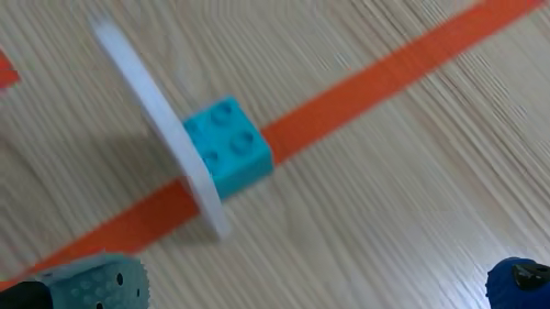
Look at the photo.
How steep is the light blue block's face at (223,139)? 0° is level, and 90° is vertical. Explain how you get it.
Normal (right, down, forward): x=-0.03, y=-0.44, z=-0.90
Up: x=-0.10, y=-0.43, z=-0.90
Result: 4 degrees.
